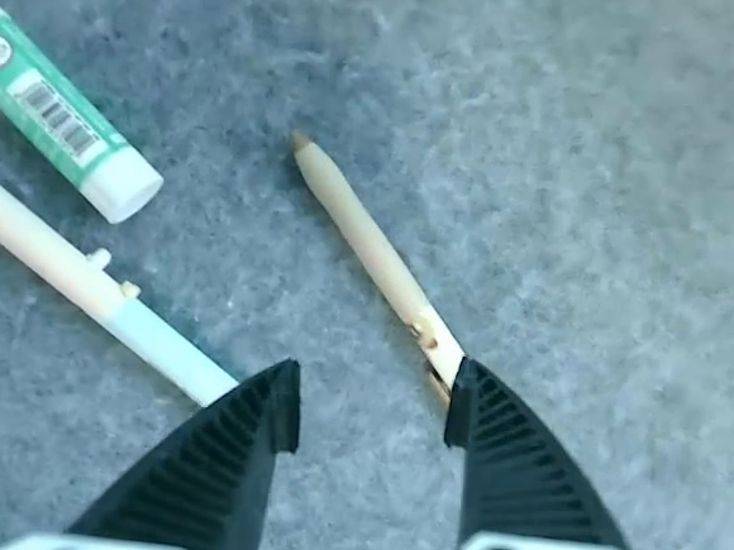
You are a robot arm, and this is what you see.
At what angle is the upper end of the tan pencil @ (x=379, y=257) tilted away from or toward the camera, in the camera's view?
Toward the camera by 5 degrees.

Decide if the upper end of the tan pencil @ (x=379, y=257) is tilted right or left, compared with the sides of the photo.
Left.

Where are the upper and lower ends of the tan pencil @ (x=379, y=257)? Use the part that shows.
(x=294, y=131) and (x=465, y=384)

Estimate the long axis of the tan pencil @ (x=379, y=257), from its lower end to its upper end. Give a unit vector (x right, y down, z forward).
[-0.56, -0.82, -0.09]

